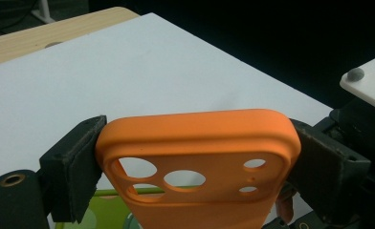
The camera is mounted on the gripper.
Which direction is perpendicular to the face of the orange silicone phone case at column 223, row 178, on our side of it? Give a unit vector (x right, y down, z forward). (0.01, 0.65, -0.76)
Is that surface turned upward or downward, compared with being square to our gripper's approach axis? Down.
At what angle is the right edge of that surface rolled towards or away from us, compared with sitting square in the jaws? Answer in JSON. {"direction": "towards", "degrees": 3}
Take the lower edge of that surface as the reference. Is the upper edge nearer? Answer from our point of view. Yes.
